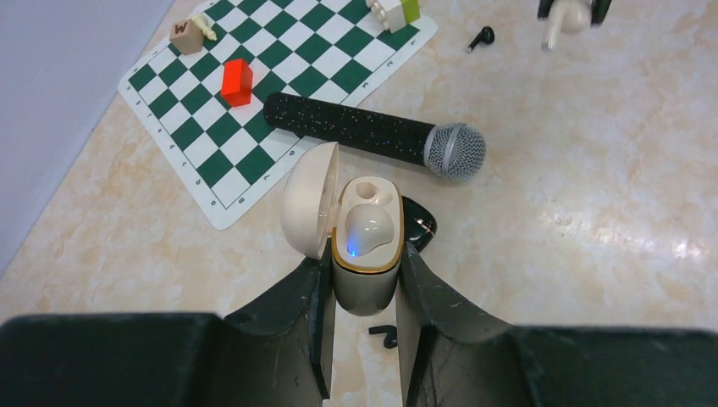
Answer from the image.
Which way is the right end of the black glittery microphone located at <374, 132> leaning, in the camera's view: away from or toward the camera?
toward
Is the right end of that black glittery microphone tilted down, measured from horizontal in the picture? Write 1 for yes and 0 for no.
1
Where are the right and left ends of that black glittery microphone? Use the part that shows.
<483, 159> and <263, 106>
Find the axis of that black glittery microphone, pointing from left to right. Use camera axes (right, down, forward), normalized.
x=0.84, y=0.29, z=-0.45
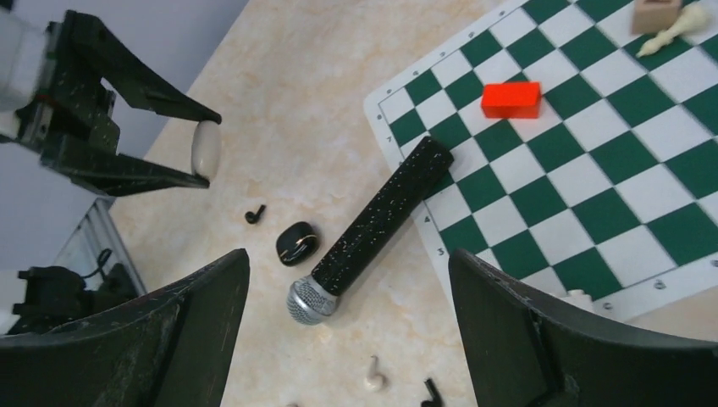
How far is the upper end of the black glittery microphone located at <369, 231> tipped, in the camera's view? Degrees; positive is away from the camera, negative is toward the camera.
-6
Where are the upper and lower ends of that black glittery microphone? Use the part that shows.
<442, 145> and <295, 319>
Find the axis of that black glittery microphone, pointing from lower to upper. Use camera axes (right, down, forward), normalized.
x=0.64, y=-0.77, z=-0.05
